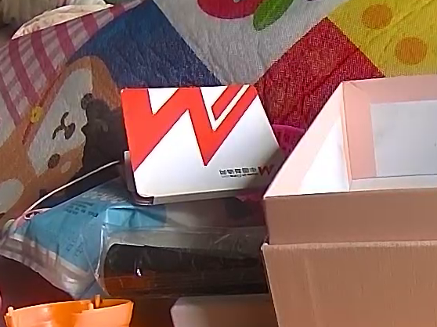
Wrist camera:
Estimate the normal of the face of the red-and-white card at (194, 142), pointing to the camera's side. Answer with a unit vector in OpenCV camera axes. [0.13, -0.70, -0.70]
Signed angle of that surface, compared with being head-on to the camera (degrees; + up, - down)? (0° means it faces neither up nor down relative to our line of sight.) 47
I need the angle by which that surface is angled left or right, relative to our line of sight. 8 degrees right
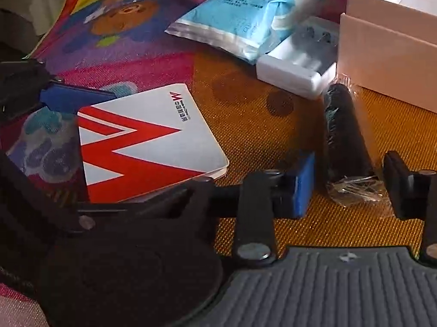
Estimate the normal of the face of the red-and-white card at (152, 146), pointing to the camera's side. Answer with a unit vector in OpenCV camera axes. [-0.03, -0.63, -0.77]
